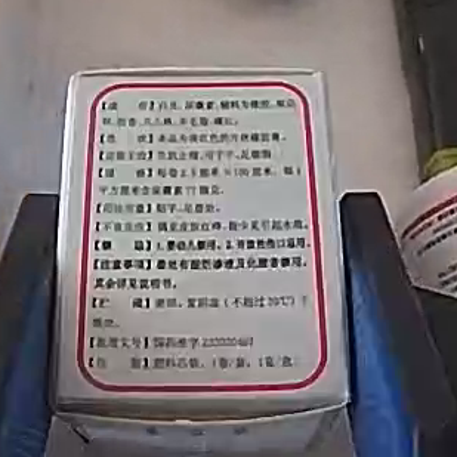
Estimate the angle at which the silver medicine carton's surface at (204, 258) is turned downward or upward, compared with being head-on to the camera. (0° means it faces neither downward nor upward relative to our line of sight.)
up by 23°
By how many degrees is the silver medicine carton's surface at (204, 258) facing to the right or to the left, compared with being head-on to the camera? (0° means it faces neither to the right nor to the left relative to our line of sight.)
0°
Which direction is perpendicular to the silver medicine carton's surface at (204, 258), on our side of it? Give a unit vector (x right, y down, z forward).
[0.02, -0.43, -0.90]
